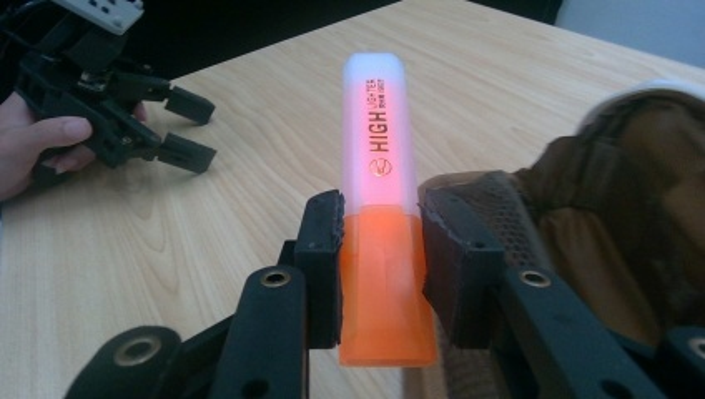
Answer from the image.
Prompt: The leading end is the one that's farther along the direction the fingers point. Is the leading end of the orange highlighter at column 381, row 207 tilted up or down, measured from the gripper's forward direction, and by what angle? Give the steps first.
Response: Ends: upper column 374, row 52; lower column 389, row 366
Axis, lower to upper (right, down, forward): [0.00, -0.87, 0.50]
Fingers: [-0.01, -0.31, 0.95]
Result: 42 degrees up

